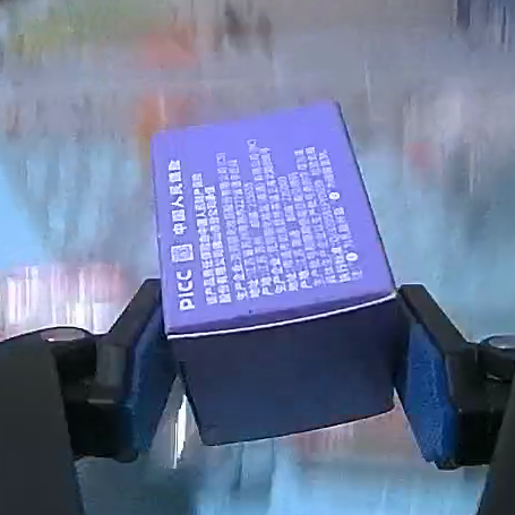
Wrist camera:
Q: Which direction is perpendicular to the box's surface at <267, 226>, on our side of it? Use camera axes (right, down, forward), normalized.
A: [-0.16, -0.62, -0.77]
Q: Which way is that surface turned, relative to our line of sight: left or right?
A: left
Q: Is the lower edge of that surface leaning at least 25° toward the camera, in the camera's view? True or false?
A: true
